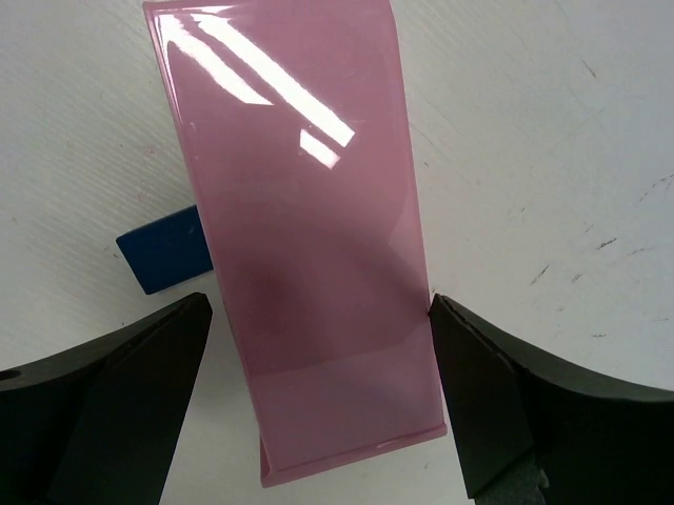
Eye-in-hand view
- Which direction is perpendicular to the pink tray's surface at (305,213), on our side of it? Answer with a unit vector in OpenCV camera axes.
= x=0.19, y=0.24, z=-0.95
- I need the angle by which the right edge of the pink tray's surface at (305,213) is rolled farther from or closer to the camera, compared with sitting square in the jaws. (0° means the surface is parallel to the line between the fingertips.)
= Farther from the camera by 11°
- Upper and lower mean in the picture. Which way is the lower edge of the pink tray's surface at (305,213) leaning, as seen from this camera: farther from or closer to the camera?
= Farther from the camera
